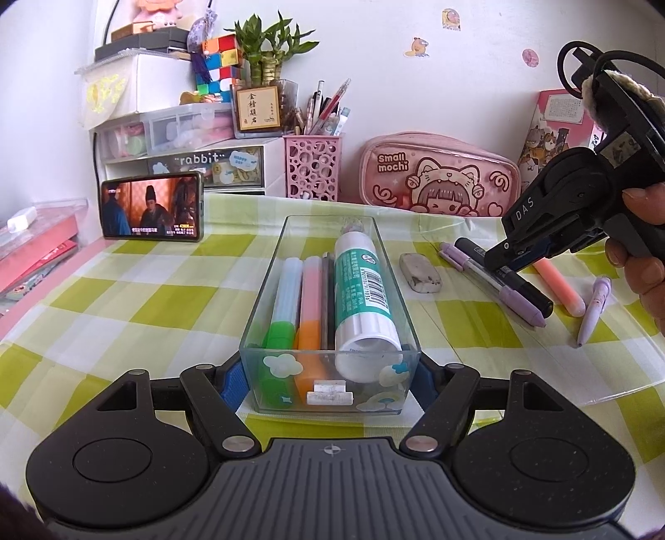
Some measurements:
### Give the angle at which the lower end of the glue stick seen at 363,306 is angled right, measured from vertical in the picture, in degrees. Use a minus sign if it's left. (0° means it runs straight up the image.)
8

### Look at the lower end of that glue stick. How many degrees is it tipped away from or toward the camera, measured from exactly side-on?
Toward by 57°

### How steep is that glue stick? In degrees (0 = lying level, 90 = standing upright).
2°

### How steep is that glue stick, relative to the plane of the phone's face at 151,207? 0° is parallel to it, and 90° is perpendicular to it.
73°

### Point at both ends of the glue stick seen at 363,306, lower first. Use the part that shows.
373,382 and 351,230

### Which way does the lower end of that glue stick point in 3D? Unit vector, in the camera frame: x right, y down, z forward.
(0.01, 0.51, -0.86)

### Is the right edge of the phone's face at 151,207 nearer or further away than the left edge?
Nearer

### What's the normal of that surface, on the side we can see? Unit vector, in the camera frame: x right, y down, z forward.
(-0.11, 0.25, -0.96)

